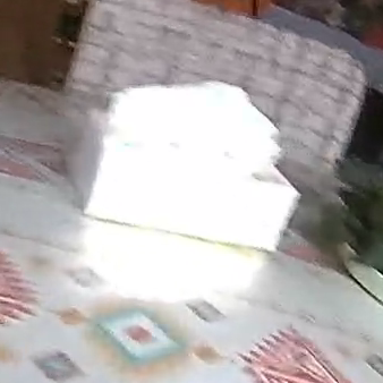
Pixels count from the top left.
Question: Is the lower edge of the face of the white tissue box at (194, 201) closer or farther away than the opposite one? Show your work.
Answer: Normal (right, down, forward): [0.27, 0.38, -0.88]
Result: Farther away.

